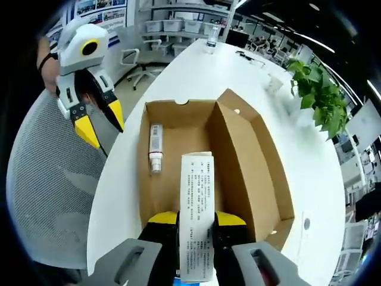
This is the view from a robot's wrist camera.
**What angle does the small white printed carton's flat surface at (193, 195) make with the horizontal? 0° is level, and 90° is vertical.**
10°

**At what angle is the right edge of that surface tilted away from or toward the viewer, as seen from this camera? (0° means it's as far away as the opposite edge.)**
toward by 1°

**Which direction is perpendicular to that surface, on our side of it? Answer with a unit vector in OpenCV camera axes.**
(-0.04, -0.47, -0.88)

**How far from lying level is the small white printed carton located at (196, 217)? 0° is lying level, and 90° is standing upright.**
6°

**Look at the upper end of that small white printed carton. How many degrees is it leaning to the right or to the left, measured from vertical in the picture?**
left by 1°

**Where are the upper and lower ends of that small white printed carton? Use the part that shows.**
(195, 151) and (197, 281)

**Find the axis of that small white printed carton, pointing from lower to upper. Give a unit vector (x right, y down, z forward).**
(0.00, -0.90, 0.44)

